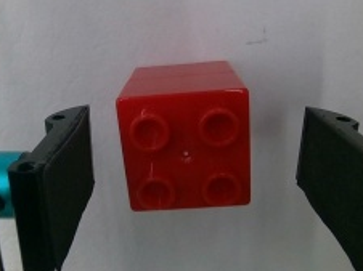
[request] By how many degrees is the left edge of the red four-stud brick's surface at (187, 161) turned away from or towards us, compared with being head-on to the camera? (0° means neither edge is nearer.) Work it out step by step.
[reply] Normal (right, down, forward): x=0.03, y=0.32, z=-0.95
Result: 3° towards
